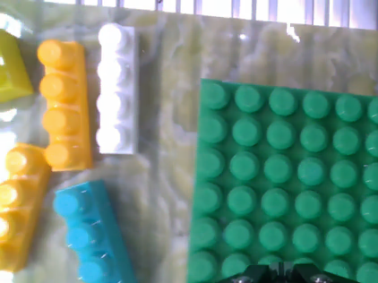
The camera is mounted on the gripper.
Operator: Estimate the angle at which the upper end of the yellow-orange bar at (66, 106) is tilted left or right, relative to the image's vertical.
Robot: 4° left
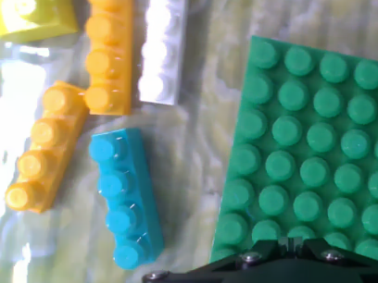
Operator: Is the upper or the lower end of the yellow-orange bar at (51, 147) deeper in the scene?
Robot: Lower
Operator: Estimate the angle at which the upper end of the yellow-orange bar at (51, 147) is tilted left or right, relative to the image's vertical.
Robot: 19° right
